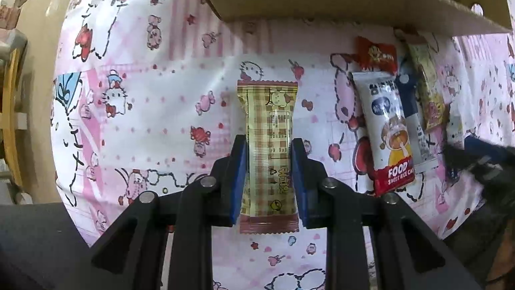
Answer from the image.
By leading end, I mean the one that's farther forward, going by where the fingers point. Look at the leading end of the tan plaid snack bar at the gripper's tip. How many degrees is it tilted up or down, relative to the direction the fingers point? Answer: 58 degrees up
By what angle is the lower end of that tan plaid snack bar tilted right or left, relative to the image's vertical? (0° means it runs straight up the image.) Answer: 1 degree right
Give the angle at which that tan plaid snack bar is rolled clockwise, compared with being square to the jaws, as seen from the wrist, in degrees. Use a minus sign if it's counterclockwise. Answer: -1
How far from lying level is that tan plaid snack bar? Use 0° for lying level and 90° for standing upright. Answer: 8 degrees
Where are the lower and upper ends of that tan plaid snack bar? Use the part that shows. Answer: 270,233 and 268,80
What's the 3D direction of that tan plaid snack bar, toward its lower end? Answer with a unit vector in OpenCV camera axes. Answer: [0.00, 1.00, -0.03]
